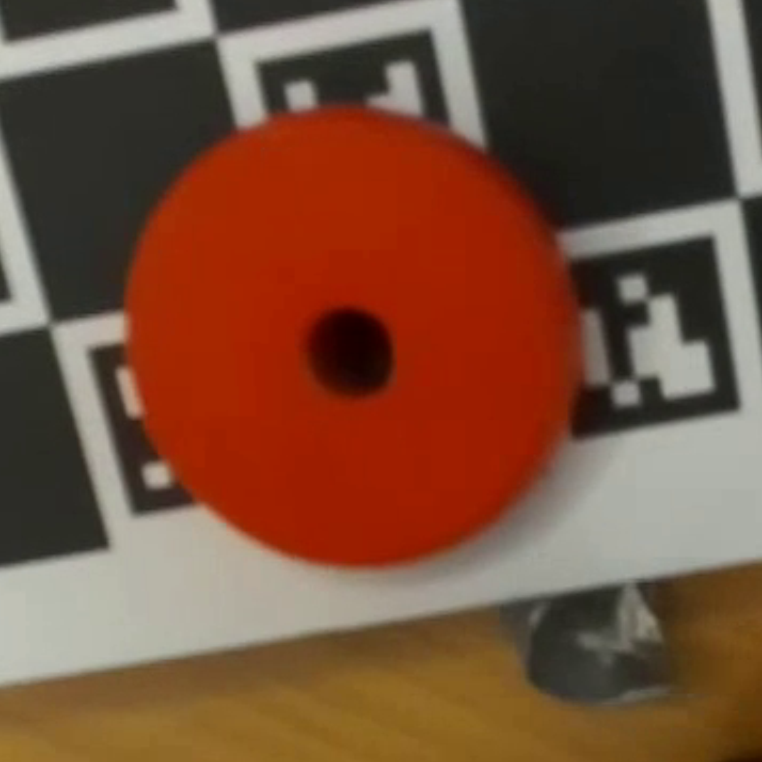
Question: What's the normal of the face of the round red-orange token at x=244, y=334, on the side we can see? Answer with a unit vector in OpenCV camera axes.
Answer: x=-0.22, y=0.14, z=-0.97

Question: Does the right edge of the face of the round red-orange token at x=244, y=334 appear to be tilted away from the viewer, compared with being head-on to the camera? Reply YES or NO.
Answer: NO

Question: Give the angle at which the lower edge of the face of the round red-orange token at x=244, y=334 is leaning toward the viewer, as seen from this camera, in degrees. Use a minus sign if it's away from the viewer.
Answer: -7

